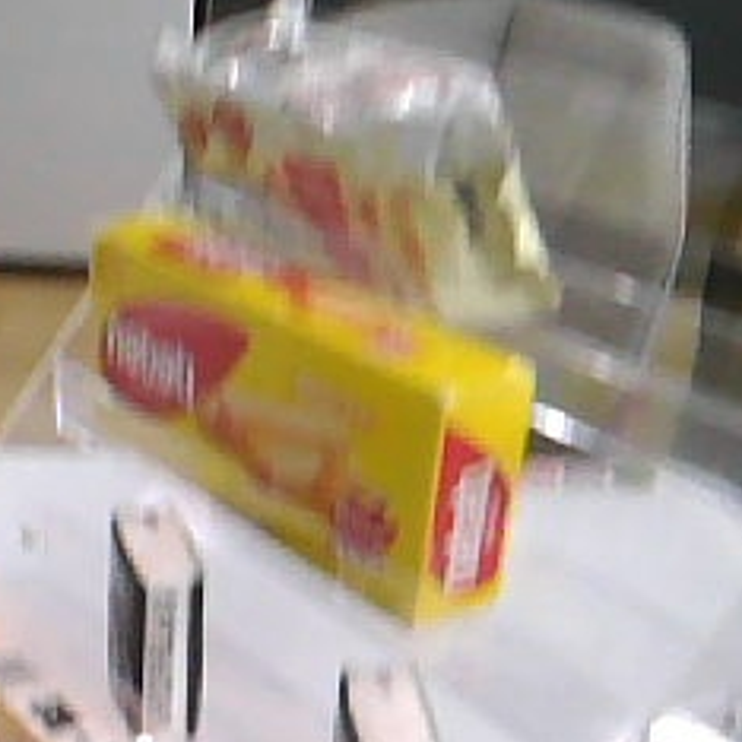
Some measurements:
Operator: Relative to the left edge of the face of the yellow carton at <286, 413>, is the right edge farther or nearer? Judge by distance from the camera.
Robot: nearer
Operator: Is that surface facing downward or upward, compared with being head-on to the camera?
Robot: down
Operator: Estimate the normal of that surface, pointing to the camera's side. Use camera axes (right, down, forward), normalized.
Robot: x=-0.74, y=0.21, z=-0.64
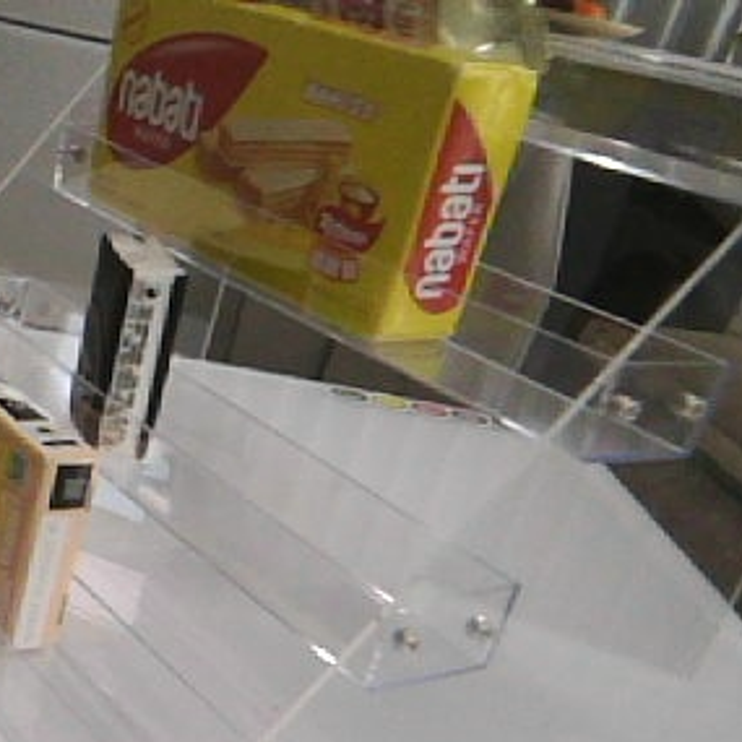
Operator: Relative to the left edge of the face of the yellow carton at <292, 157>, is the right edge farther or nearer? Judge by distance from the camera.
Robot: nearer
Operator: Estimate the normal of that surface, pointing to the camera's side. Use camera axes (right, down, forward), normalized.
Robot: x=-0.70, y=0.02, z=-0.71
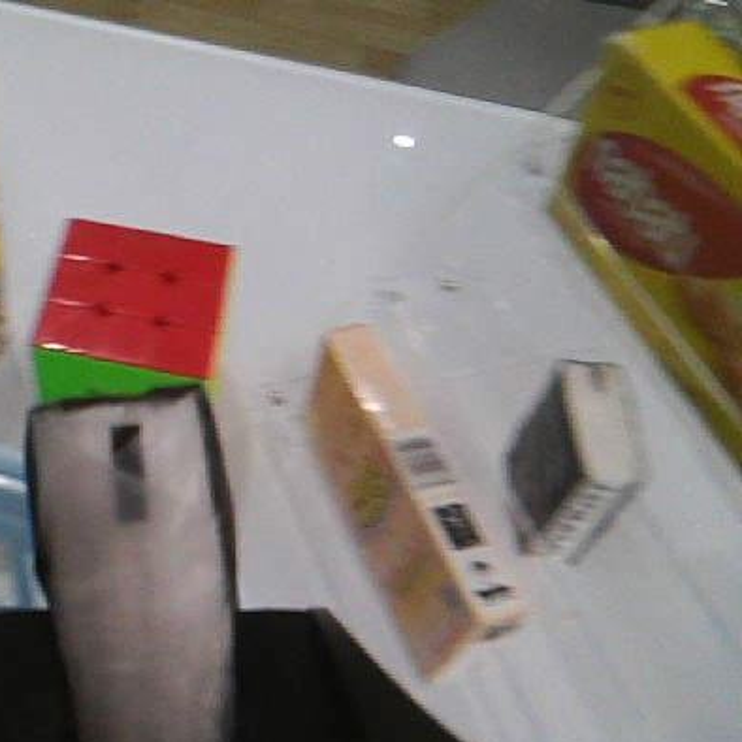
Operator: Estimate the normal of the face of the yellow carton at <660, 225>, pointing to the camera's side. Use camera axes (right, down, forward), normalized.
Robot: x=-0.88, y=0.24, z=-0.41
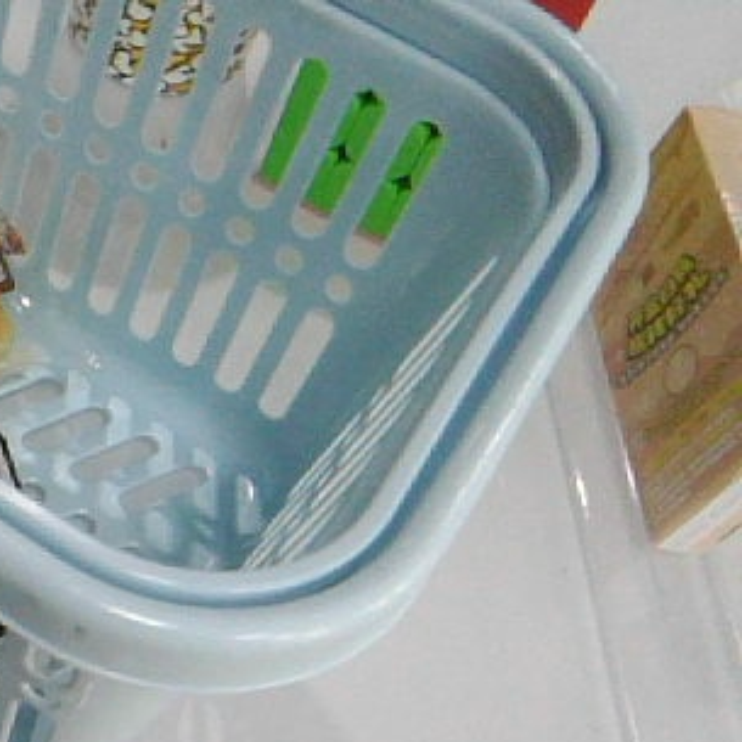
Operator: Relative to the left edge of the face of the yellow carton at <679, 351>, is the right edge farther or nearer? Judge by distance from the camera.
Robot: nearer
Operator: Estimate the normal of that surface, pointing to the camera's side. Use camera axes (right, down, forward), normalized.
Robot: x=-0.92, y=-0.14, z=-0.38
